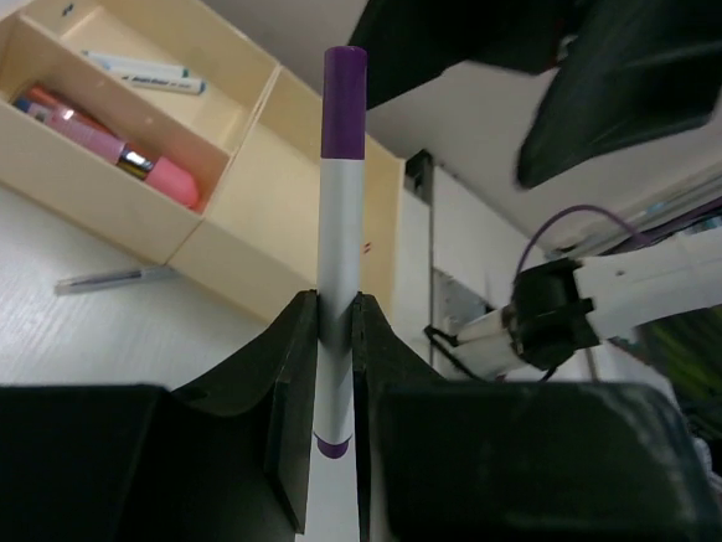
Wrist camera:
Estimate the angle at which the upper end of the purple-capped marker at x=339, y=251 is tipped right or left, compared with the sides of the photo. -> 3 degrees right
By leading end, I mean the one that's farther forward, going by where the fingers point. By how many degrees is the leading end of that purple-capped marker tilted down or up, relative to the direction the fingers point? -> 49 degrees up
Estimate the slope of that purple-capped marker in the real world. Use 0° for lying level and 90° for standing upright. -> 35 degrees
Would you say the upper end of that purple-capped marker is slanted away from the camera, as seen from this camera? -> no
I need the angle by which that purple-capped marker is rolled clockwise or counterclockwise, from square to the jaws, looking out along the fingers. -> 5 degrees clockwise
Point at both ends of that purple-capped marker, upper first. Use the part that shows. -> x=351, y=46 and x=327, y=458
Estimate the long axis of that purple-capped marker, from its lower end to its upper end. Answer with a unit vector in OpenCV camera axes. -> [0.06, -0.98, -0.21]
